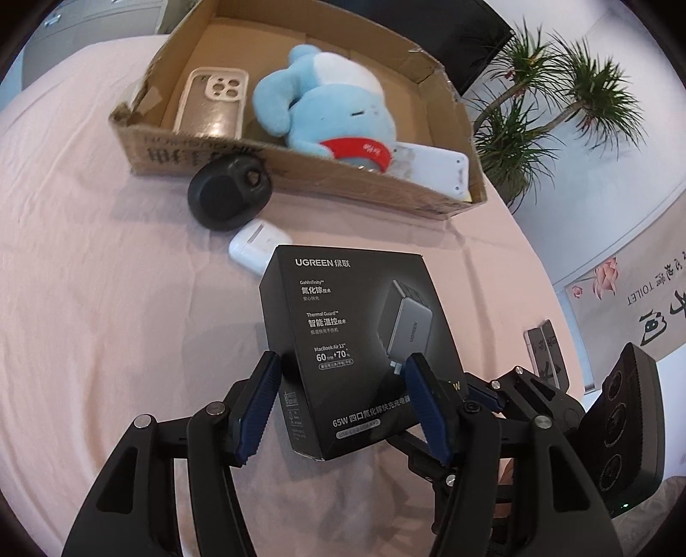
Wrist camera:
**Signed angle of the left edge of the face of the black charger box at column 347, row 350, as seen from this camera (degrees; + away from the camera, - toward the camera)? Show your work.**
Normal (right, down, forward): [0.43, -0.39, -0.82]
Result: -27

